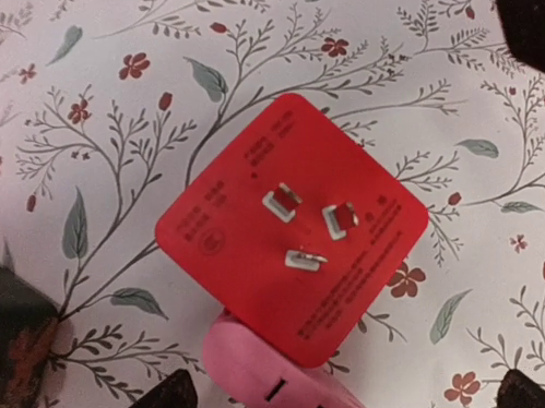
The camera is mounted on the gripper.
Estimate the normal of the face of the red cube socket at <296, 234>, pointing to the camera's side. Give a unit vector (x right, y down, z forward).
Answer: x=0.08, y=-0.17, z=-0.98
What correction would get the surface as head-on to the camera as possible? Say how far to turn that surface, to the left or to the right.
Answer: Turn it to the left by 8 degrees.
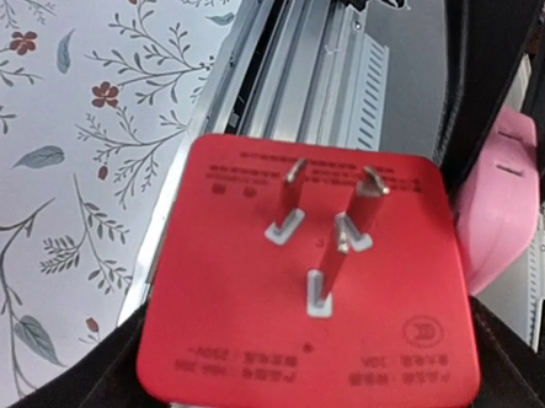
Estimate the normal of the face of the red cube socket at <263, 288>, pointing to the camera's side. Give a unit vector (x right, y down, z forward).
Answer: x=0.03, y=-0.52, z=-0.85
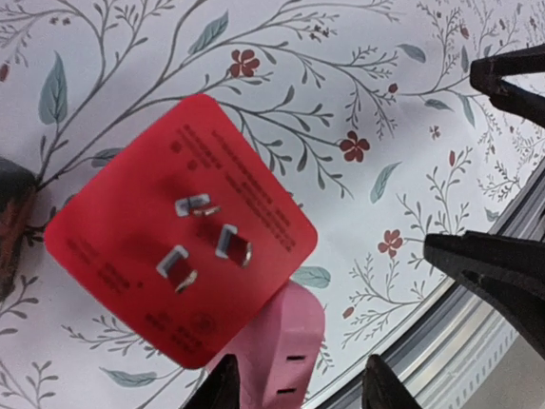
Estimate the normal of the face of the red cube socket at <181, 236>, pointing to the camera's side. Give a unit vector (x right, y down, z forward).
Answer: x=0.42, y=0.08, z=-0.90
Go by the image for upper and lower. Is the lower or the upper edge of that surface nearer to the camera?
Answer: The upper edge.
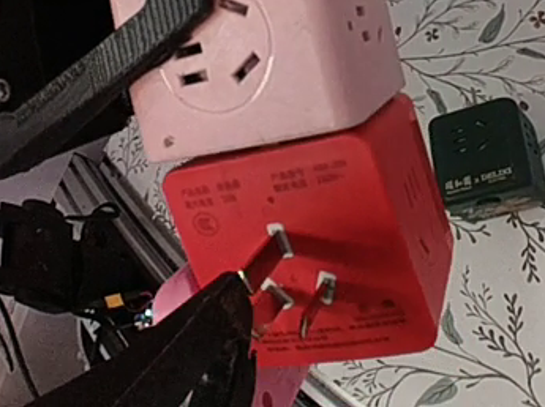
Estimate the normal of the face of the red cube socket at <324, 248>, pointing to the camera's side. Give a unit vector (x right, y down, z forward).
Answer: x=-0.37, y=0.38, z=-0.85
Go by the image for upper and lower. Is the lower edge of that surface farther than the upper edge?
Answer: Yes.
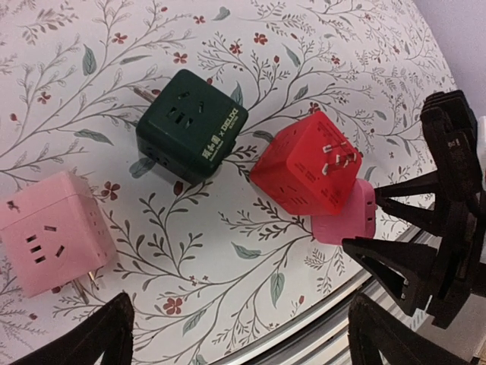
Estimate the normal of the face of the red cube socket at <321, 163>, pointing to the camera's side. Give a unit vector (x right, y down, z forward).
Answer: x=0.41, y=-0.11, z=-0.91
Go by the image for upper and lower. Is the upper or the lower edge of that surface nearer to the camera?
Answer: The lower edge.
